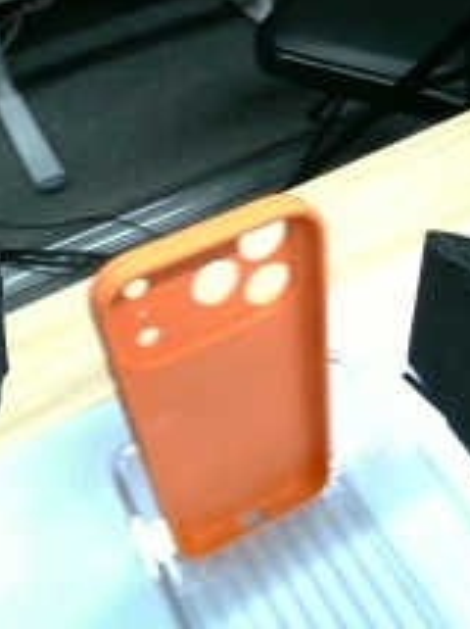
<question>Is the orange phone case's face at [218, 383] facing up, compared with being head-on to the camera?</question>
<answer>no</answer>
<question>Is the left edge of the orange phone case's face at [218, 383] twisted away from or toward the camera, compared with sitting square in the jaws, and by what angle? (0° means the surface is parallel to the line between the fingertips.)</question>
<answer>22° toward the camera</answer>
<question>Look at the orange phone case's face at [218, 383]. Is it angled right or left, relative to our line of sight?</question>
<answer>right</answer>
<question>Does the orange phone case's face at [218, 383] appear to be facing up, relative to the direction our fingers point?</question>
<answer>no</answer>
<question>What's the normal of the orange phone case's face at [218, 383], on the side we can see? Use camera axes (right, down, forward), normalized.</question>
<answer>(0.46, 0.55, -0.70)</answer>
